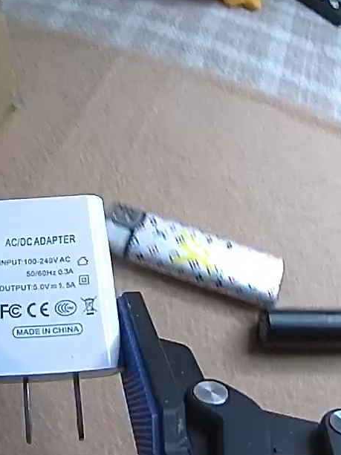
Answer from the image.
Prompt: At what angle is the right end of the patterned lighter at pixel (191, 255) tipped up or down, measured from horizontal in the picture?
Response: 20 degrees down

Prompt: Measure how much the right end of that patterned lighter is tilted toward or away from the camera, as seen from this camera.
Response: 0 degrees

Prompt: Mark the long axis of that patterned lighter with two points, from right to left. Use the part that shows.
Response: (281, 288) and (101, 222)

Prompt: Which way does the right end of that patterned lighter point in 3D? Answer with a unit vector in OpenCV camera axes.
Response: (0.94, 0.34, -0.06)

